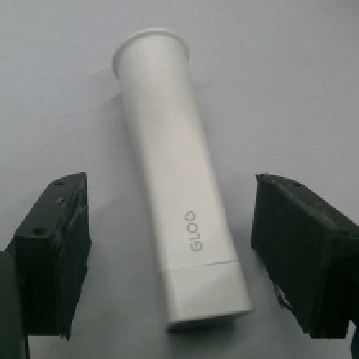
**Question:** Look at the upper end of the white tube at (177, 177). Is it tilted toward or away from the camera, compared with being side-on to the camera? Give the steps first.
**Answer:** Ends: upper (143, 30); lower (210, 322)
Axis, lower to upper (right, down, forward): x=-0.20, y=-0.86, z=0.46
Result: Away from the camera

